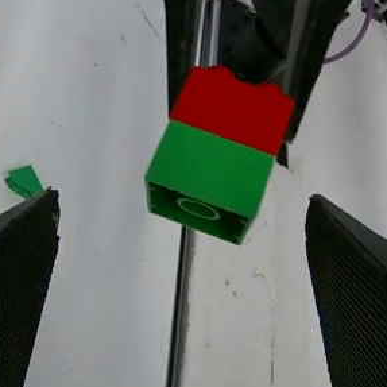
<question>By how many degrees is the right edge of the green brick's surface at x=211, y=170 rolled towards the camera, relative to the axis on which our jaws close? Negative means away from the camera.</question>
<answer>-3</answer>
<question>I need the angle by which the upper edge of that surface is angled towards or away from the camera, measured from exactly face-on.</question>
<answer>18 degrees away</answer>
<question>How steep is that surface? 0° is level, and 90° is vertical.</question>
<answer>30 degrees</answer>
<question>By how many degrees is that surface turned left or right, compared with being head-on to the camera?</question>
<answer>4 degrees right</answer>
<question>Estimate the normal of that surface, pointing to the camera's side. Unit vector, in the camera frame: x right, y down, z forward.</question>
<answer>[0.04, -0.27, -0.96]</answer>
